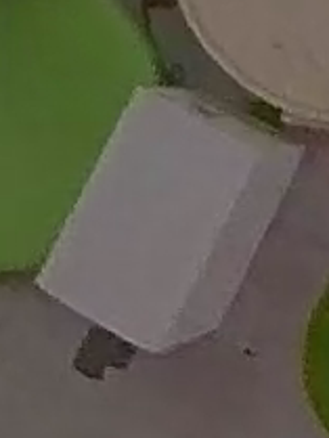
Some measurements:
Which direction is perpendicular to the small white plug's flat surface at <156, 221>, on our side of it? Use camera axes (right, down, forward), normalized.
x=-0.35, y=0.03, z=-0.94
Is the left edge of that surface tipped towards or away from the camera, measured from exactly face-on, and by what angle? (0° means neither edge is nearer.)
Away by 21 deg
